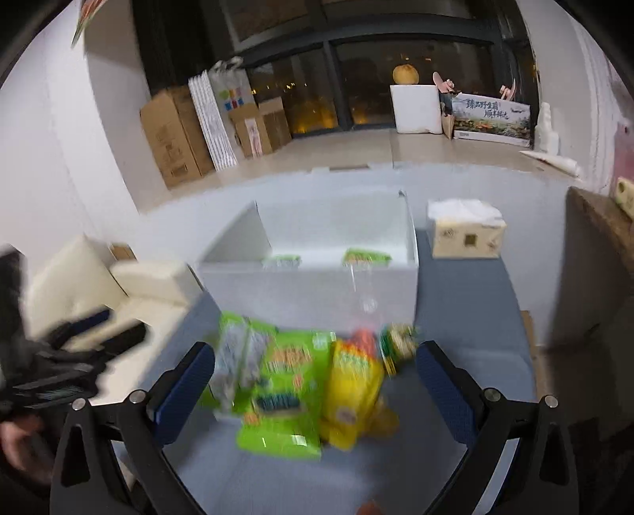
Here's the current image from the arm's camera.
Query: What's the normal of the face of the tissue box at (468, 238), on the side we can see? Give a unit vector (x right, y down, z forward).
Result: [-0.23, 0.63, -0.74]
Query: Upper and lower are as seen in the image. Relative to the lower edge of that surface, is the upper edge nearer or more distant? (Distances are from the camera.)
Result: nearer
